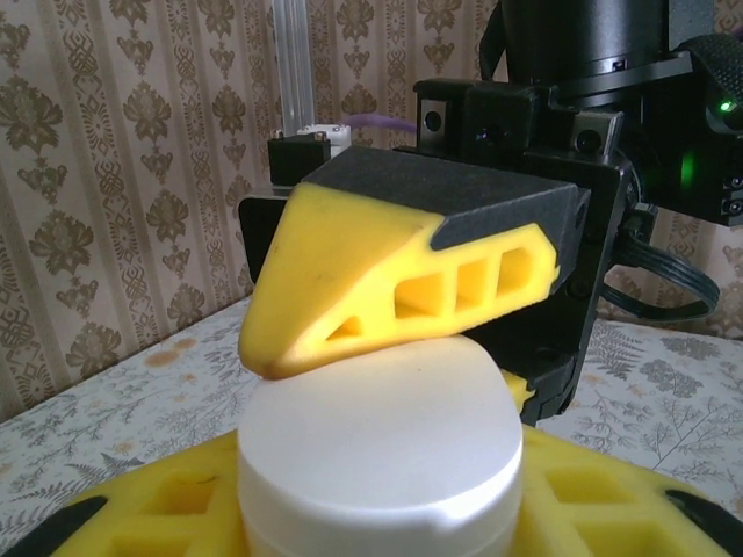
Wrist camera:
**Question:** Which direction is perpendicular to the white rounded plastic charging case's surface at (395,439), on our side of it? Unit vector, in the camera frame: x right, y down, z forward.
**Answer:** [-0.03, -0.92, -0.39]

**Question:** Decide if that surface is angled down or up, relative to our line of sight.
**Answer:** Up

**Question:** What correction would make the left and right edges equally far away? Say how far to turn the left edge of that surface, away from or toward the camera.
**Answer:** 0 degrees

